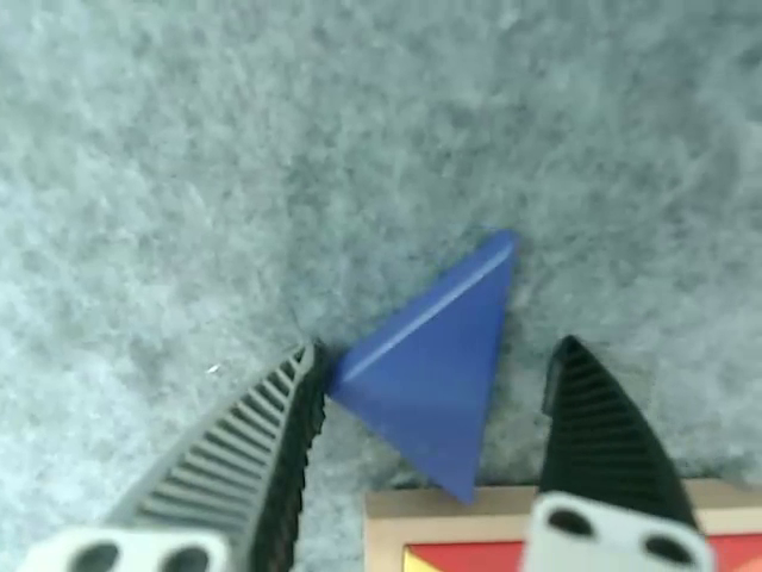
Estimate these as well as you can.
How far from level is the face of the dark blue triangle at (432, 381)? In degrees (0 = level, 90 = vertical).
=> 3 degrees
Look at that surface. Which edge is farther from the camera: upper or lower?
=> the lower edge
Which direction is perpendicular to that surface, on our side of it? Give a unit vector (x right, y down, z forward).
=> x=0.00, y=0.42, z=-0.91
